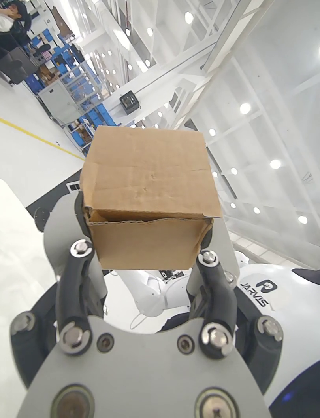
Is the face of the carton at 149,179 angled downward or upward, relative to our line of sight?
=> up
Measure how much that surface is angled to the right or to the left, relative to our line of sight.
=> 3° right
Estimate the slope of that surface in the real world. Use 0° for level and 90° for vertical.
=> 69°
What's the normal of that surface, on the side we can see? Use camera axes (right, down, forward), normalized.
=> [0.08, -0.53, -0.84]
